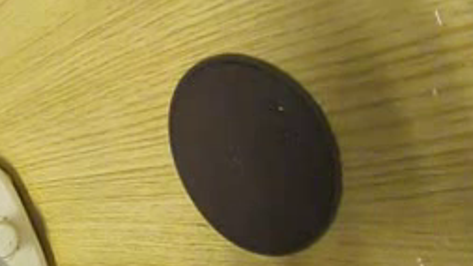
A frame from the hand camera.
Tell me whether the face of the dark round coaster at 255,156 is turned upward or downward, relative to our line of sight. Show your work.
Normal (right, down, forward): x=-0.60, y=0.29, z=-0.75
Result: down
